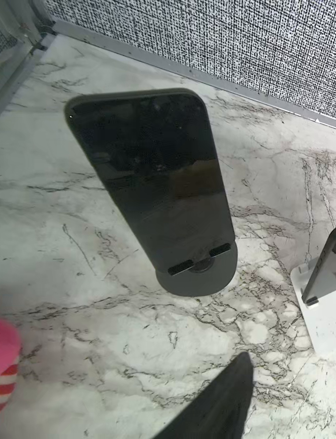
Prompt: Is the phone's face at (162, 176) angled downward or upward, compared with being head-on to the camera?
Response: downward

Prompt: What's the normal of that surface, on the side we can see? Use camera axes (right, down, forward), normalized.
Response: (0.26, 0.59, -0.77)

